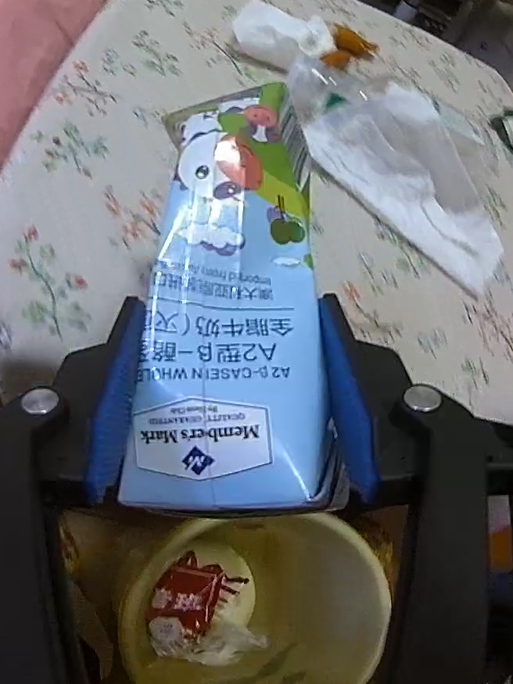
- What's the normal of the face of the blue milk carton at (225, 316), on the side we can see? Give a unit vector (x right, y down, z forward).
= (0.04, -0.33, -0.94)
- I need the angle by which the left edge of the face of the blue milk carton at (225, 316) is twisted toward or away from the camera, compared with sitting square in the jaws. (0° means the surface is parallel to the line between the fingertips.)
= 1 degree away
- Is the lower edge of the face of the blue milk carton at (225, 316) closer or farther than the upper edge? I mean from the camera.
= closer
